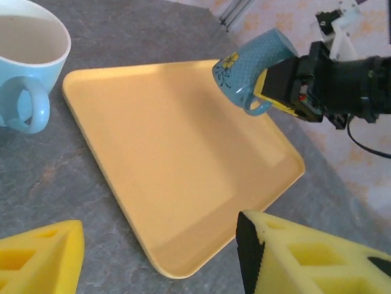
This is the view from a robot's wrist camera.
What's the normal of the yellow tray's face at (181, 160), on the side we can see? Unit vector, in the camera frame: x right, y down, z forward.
[0.58, -0.51, -0.63]
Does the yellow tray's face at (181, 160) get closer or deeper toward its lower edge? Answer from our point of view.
Closer.
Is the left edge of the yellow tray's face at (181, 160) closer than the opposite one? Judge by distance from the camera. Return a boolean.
True
